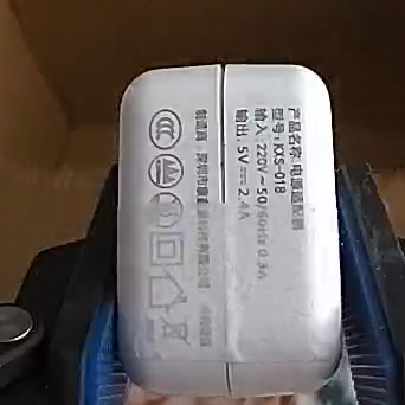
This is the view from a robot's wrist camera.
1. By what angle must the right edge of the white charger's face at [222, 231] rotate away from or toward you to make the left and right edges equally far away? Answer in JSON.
{"turn": "toward", "degrees": 1}
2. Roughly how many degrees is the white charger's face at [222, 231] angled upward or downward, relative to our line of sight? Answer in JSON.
{"direction": "up", "degrees": 8}
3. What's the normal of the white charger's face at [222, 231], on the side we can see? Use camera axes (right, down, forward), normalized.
x=0.00, y=-0.17, z=-0.99
